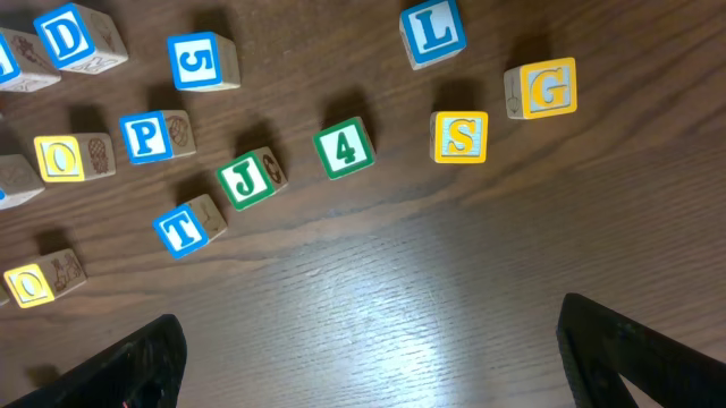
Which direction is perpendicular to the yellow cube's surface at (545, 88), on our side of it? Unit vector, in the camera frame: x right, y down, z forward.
(-0.07, 0.22, -0.97)
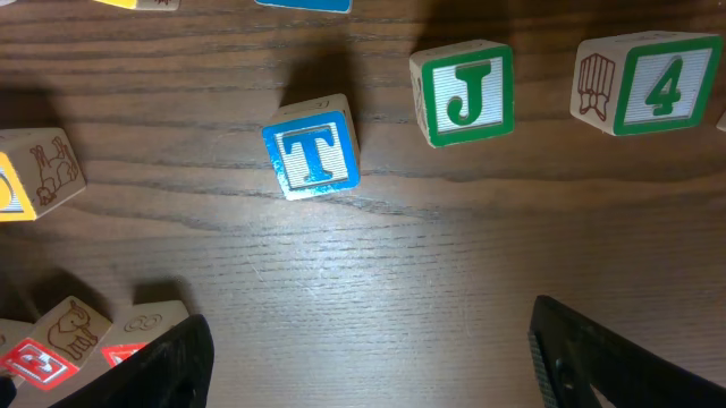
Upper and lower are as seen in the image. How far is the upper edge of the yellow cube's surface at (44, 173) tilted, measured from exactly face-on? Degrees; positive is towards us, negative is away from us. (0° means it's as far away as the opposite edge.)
-5
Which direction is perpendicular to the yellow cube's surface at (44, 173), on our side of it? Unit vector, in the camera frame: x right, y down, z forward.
(1.00, -0.03, -0.02)
